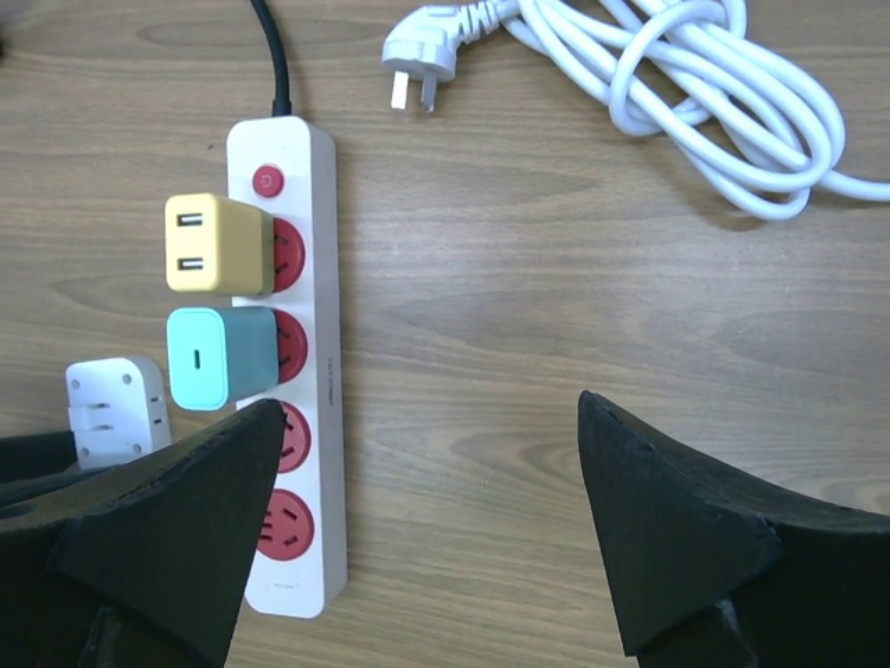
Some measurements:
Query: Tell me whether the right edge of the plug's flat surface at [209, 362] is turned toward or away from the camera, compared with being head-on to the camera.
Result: Toward the camera
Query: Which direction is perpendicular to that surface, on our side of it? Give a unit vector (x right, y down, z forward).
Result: (-0.23, 0.06, -0.97)
